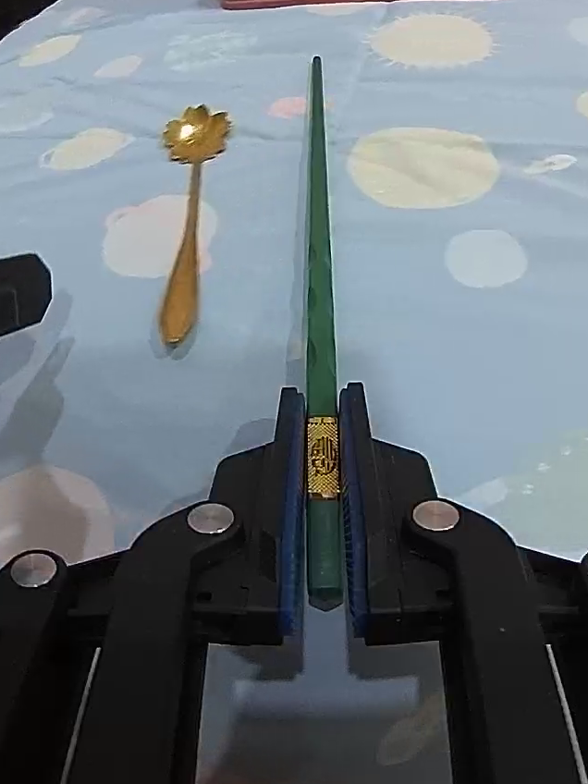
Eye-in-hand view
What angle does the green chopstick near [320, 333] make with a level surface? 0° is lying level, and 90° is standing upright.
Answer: 7°
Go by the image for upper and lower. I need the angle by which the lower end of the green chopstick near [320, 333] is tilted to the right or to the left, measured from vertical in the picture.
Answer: right by 1°
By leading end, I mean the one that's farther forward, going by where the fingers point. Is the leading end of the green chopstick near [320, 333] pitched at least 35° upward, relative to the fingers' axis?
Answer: no
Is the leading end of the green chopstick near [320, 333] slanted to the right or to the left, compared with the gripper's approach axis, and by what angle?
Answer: left by 1°
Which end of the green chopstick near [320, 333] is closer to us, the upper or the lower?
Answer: lower
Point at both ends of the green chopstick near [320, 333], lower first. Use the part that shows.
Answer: [327, 608] and [314, 56]
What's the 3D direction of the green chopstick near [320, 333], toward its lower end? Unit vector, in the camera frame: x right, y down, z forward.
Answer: (-0.02, 0.78, -0.63)
